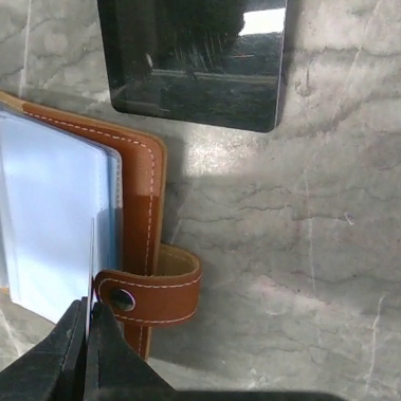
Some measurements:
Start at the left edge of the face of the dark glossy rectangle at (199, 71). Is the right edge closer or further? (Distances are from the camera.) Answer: Closer.
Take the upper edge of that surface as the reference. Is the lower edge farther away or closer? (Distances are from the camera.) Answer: Farther away.
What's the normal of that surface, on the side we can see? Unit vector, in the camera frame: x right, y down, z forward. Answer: x=-0.43, y=0.46, z=-0.78
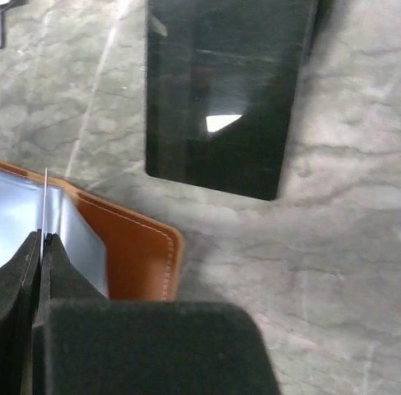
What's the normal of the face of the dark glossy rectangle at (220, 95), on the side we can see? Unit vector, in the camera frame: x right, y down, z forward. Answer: x=-0.34, y=0.33, z=-0.88
